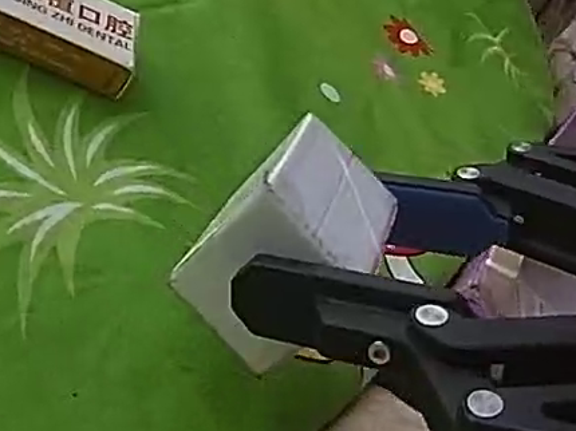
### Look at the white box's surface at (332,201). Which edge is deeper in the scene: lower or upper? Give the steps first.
Normal (right, down, forward): (0.66, -0.51, -0.56)
Result: Upper

